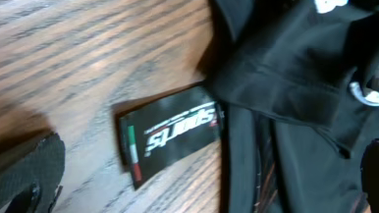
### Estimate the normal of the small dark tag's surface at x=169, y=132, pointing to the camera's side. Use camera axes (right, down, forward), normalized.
[0.57, 0.34, -0.75]

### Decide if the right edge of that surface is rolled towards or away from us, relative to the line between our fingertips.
Away from us

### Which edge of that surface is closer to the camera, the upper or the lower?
The upper edge

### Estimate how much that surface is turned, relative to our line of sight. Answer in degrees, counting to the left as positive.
-35

